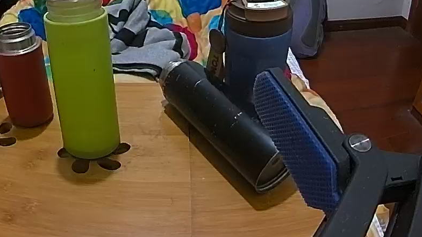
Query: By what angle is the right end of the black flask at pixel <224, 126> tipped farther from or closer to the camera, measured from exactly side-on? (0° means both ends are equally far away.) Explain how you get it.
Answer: Ends: right <282, 182>; left <165, 68>
Axis, left to right (right, down, forward): (0.54, 0.55, -0.64)
Result: 40° closer
